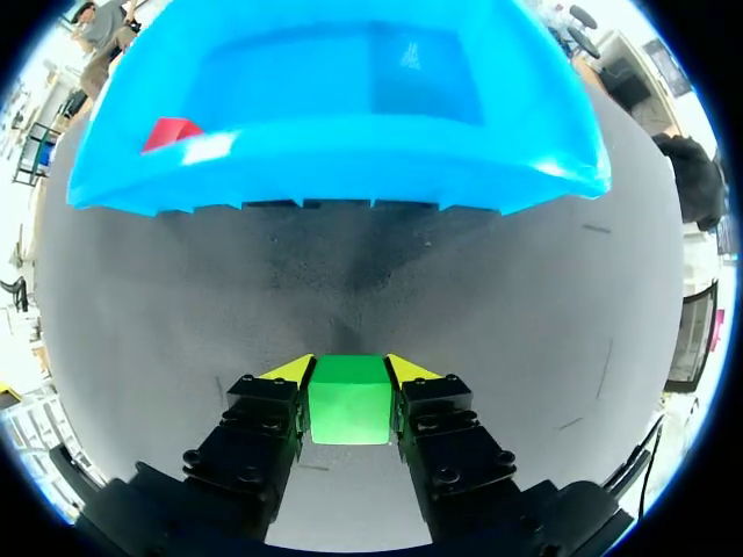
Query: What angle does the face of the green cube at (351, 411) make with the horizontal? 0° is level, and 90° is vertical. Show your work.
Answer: Normal (right, down, forward): [0.07, 0.00, -1.00]
Up: [0.03, 0.06, -1.00]
Result: 4 degrees.
